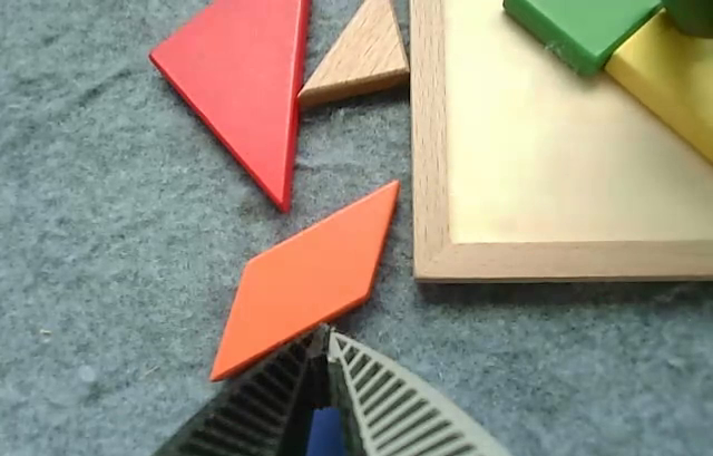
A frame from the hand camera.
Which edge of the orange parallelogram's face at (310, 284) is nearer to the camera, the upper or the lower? lower
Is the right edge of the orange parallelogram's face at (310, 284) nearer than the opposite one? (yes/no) yes
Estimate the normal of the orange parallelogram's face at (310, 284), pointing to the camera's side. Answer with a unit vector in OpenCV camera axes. (-0.11, -0.30, -0.95)
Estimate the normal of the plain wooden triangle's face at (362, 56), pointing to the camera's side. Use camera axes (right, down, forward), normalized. (-0.09, -0.30, -0.95)
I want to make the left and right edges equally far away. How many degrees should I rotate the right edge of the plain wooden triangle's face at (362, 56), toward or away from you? turn it 6° away from me
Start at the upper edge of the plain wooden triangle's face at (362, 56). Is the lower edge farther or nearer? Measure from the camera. nearer
